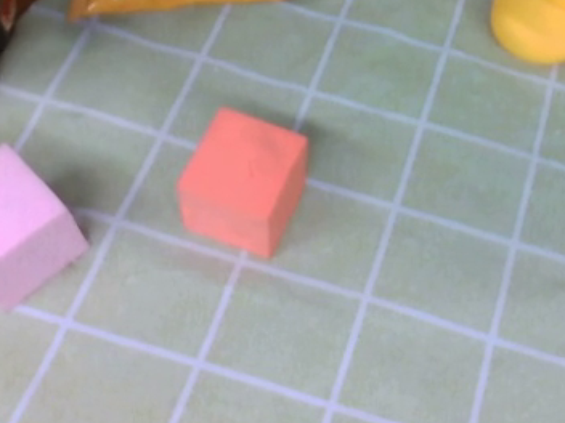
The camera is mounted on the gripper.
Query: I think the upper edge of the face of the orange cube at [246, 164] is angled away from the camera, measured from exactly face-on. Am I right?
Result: yes
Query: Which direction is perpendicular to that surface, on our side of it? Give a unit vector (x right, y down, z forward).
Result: [0.00, -0.41, -0.91]
